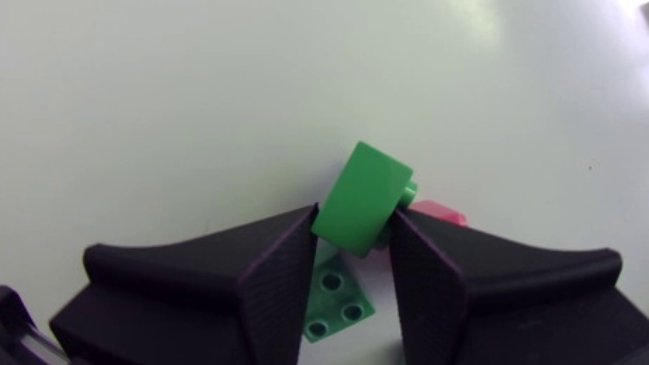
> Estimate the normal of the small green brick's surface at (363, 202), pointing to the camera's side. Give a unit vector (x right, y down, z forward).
(-0.08, 0.15, -0.99)
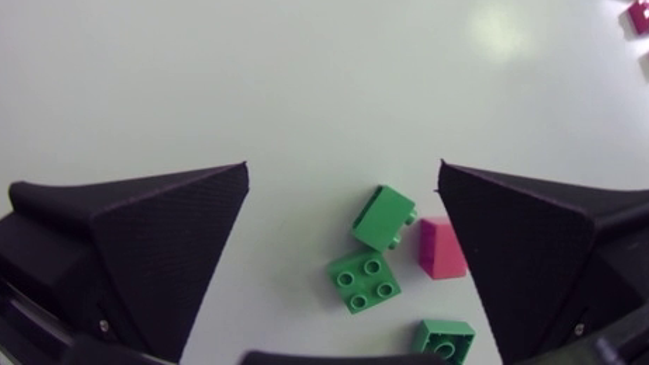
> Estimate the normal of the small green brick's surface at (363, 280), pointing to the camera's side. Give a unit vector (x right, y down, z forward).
(-0.05, 0.01, -1.00)
